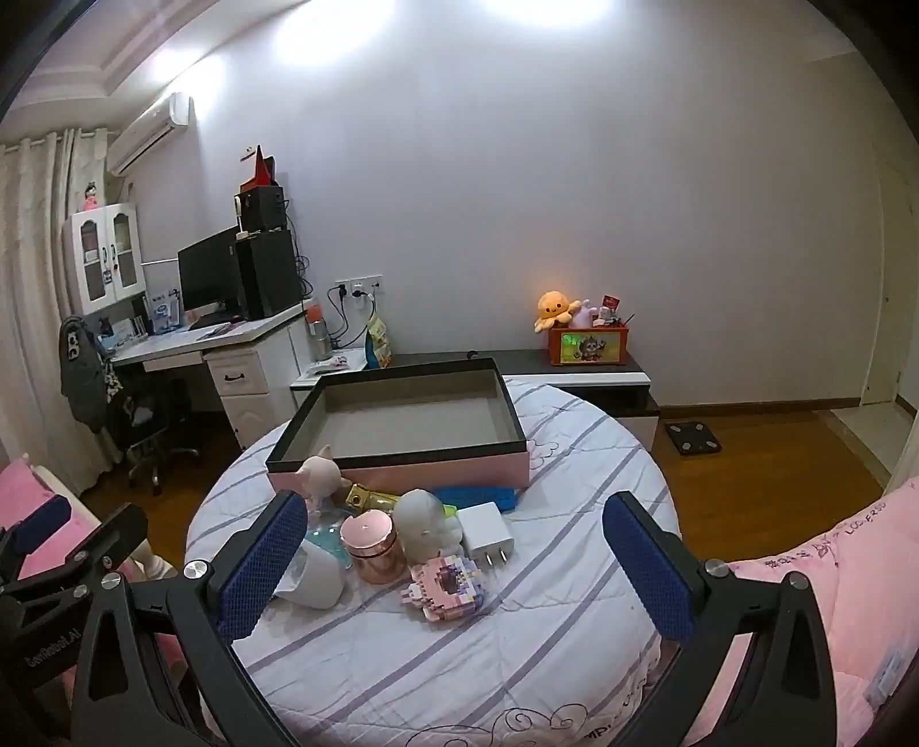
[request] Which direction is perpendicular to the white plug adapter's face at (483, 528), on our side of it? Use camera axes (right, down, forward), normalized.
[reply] [-0.05, -0.91, -0.40]
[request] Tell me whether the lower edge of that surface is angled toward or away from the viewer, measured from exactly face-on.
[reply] Toward
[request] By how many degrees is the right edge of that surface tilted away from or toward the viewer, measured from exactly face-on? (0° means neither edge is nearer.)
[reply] 0 deg
